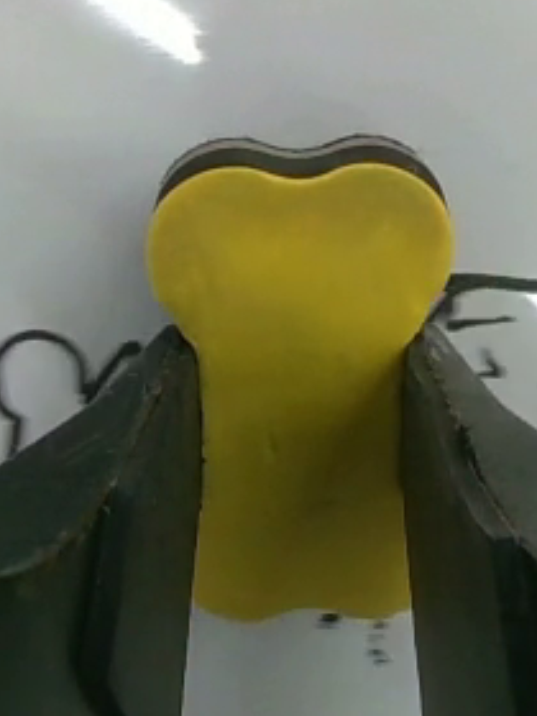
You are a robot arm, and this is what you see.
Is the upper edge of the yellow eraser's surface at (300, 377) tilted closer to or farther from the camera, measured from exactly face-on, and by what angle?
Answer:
27° closer
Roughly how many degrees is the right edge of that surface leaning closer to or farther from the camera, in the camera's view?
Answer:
2° farther
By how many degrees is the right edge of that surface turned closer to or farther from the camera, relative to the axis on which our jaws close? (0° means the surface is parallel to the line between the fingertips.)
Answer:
2° farther
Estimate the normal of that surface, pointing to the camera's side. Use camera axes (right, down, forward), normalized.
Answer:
(0.00, 0.44, -0.90)
